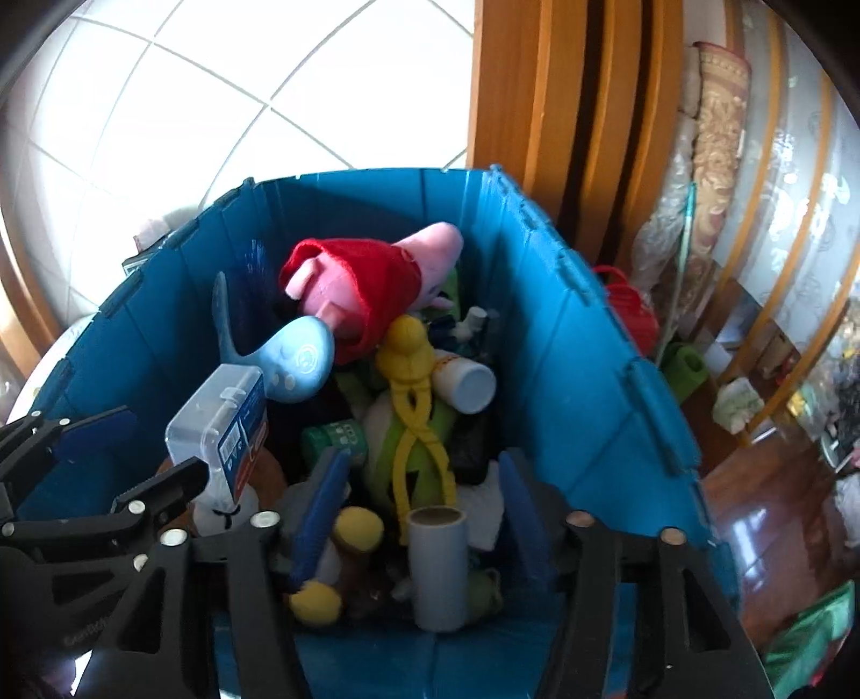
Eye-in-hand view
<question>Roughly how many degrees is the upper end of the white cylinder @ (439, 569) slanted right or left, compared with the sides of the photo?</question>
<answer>3° left</answer>
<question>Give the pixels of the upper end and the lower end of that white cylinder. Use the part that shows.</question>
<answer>(436, 506) and (443, 632)</answer>
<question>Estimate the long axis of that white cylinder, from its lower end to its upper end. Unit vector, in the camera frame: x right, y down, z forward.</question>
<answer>(-0.07, -0.97, 0.22)</answer>
